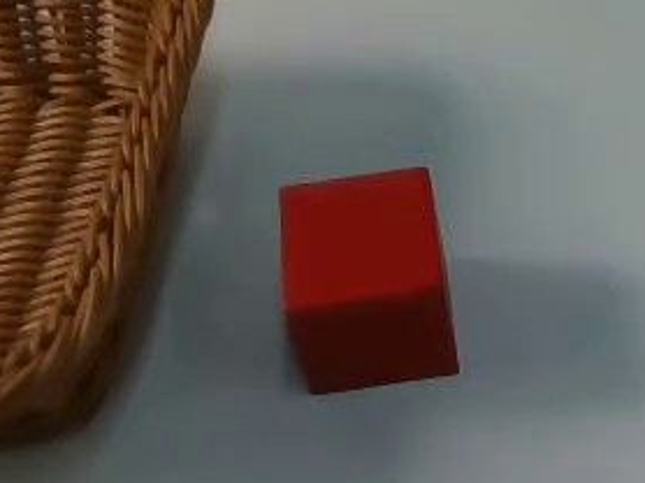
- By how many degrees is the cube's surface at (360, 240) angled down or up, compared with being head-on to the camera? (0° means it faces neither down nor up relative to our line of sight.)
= 40° up.
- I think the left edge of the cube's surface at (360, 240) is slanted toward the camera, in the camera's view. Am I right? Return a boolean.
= False
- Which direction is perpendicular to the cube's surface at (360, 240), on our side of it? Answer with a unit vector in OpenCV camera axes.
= [-0.20, -0.64, -0.74]
